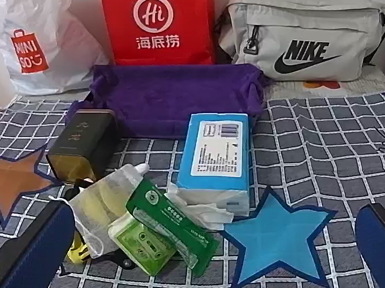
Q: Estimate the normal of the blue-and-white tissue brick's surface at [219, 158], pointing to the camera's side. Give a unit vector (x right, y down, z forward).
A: x=-0.09, y=-0.74, z=-0.66
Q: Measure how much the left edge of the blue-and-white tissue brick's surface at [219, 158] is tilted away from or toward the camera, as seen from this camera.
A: Away from the camera by 4 degrees
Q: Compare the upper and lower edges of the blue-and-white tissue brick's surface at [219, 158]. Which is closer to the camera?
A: The lower edge
